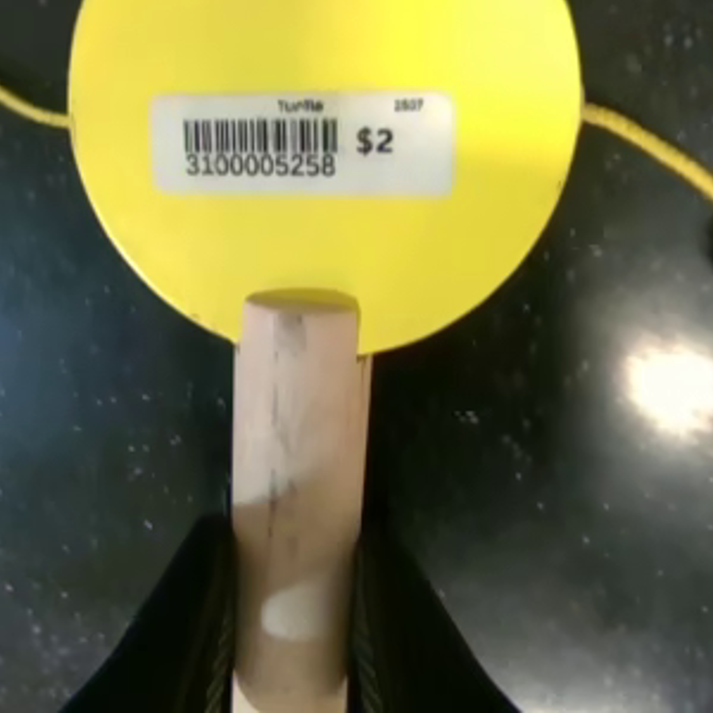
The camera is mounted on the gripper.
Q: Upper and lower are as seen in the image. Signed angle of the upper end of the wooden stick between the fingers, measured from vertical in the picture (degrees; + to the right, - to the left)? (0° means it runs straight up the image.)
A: 2
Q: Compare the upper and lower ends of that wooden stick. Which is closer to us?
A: the upper end
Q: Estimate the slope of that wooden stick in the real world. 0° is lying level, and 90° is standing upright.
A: 7 deg
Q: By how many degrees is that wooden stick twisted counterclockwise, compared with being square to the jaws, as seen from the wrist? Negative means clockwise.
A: 0
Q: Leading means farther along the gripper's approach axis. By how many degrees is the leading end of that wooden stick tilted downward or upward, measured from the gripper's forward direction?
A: 69 deg upward
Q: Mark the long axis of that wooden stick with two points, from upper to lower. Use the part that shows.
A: (300, 302) and (288, 712)
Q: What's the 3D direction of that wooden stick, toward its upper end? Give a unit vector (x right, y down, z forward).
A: x=0.04, y=-0.98, z=-0.21
